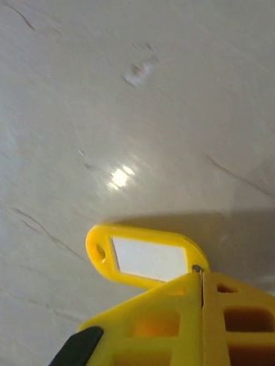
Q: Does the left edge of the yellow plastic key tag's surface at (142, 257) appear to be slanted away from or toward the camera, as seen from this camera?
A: Away
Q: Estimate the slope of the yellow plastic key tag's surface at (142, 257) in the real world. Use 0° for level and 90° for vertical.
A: 1 degree
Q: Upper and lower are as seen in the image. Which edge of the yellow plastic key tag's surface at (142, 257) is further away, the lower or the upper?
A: Lower
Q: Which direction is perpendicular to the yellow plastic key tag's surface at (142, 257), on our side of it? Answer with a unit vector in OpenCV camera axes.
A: (-0.40, 0.32, -0.86)
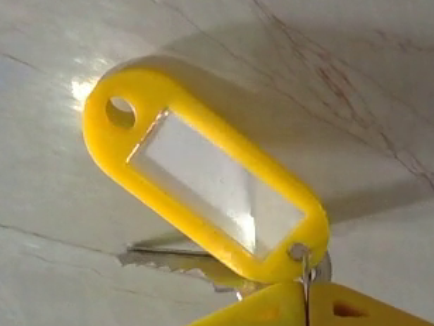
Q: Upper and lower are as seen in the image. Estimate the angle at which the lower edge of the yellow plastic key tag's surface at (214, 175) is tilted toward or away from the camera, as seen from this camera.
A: 35 degrees away
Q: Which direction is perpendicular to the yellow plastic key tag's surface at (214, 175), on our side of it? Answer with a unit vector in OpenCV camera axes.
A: (-0.16, 0.55, -0.82)
